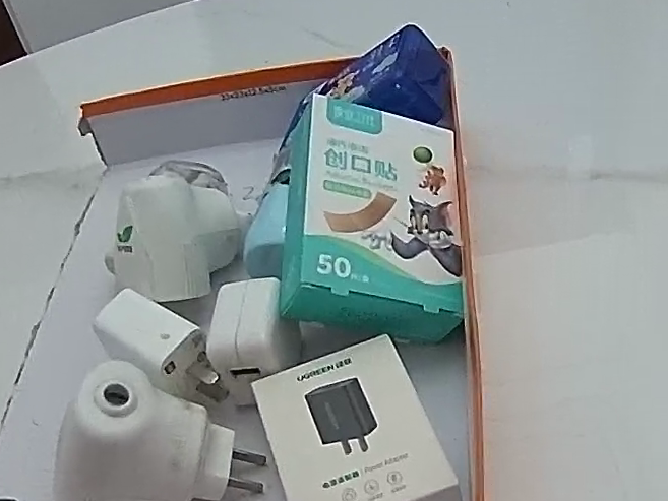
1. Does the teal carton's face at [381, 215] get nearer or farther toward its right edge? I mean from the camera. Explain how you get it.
Normal (right, down, forward): [0.33, -0.50, -0.81]
Result: farther
